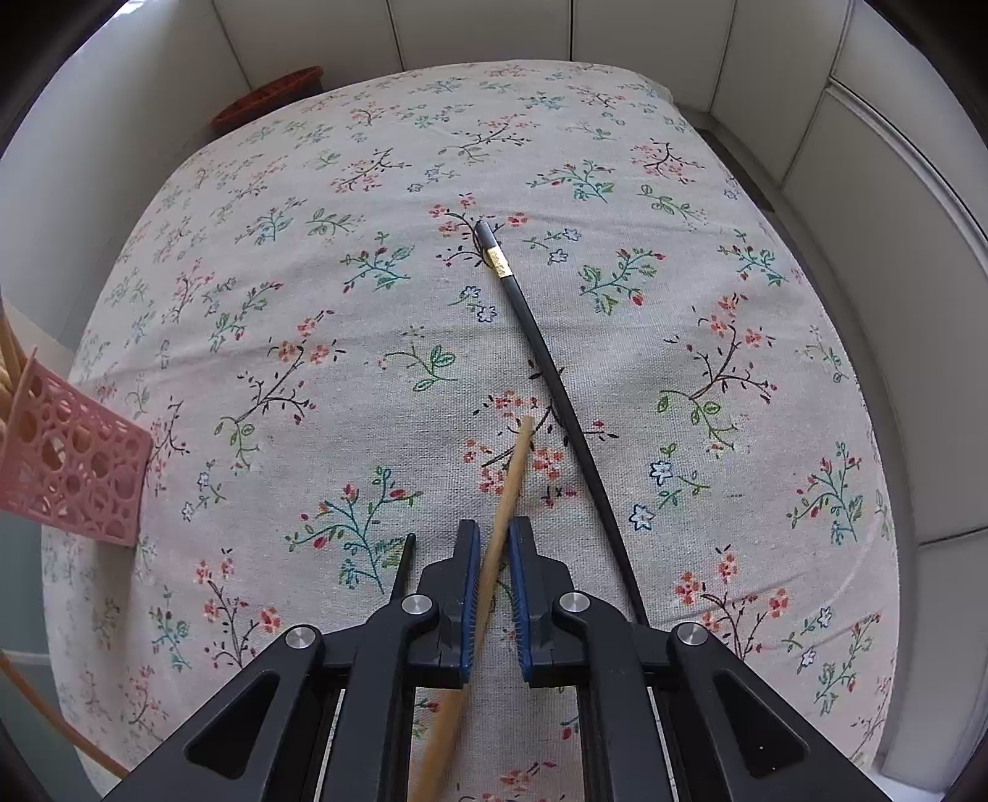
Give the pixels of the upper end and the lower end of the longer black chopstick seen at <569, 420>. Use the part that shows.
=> <478, 220> and <644, 626>
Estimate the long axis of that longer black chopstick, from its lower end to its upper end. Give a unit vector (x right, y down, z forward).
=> [-0.30, -0.86, 0.41]
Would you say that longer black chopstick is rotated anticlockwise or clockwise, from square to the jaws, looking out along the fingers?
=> anticlockwise
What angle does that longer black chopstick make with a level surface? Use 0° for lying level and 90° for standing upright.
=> 1 degree
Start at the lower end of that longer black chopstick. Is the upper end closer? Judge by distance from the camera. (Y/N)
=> N
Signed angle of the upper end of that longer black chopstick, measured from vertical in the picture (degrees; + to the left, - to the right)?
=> 22
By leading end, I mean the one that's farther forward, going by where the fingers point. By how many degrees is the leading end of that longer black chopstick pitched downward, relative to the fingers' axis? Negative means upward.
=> -55
